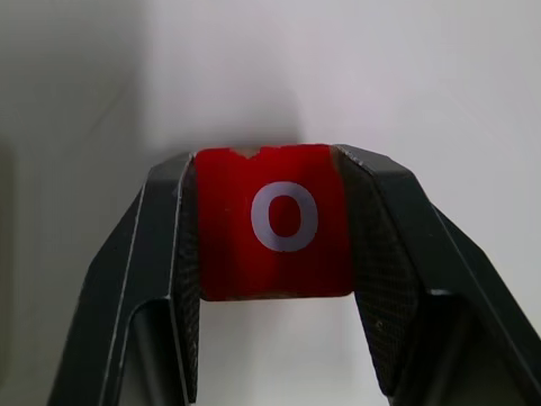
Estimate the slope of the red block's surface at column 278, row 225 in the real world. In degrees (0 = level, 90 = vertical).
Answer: 10 degrees
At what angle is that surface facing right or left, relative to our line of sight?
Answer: right by 7 degrees
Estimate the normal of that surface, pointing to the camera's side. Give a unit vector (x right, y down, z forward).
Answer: (0.10, -0.02, -0.99)
